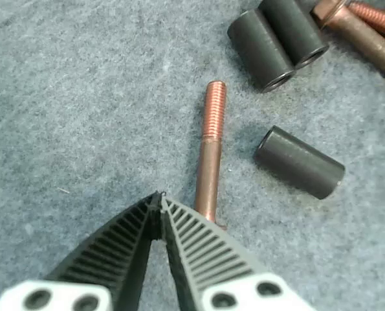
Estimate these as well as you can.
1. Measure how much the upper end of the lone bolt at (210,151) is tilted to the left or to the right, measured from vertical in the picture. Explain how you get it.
Ends: upper (217,81); lower (204,220)
Result: right by 5 degrees
